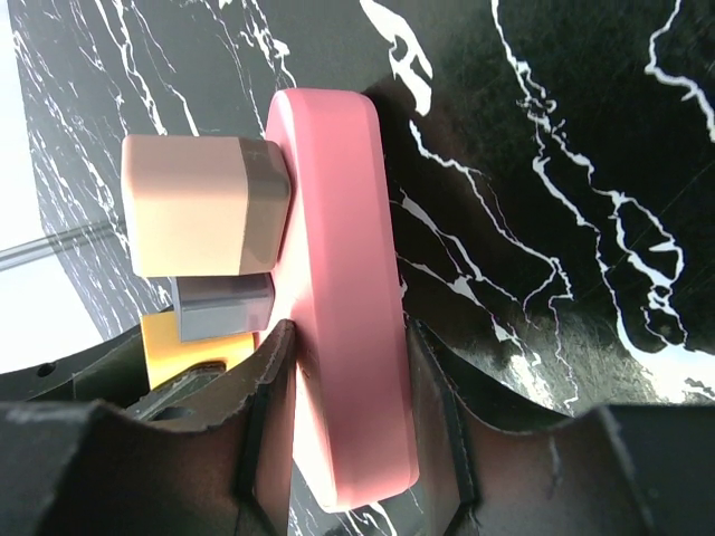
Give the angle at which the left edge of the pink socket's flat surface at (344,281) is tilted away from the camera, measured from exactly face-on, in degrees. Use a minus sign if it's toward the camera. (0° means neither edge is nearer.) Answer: -12
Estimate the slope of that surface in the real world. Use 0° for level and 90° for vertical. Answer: 65°
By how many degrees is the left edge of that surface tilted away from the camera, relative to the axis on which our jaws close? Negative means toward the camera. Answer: -14
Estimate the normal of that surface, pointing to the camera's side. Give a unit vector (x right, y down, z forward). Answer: [0.24, -0.02, -0.97]
